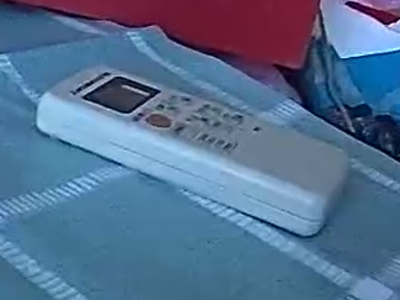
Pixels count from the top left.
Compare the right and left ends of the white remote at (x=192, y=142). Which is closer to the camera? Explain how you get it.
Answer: Ends: left (x=44, y=85); right (x=337, y=201)
Axis, right to left (right, down, forward): (-0.90, -0.34, 0.27)
Result: Right
